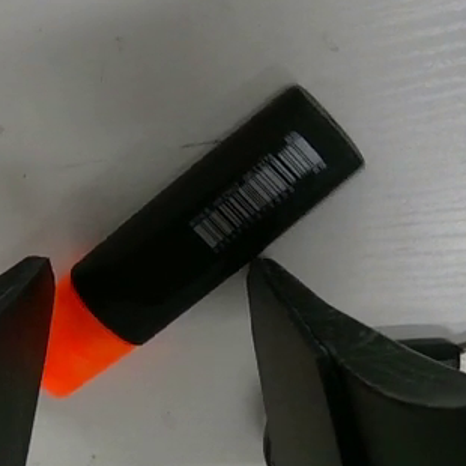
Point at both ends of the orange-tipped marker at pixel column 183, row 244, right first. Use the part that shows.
column 329, row 117 and column 34, row 374

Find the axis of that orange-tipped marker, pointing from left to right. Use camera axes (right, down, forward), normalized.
x=0.73, y=-0.62, z=-0.30

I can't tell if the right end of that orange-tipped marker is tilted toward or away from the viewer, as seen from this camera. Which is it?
Toward

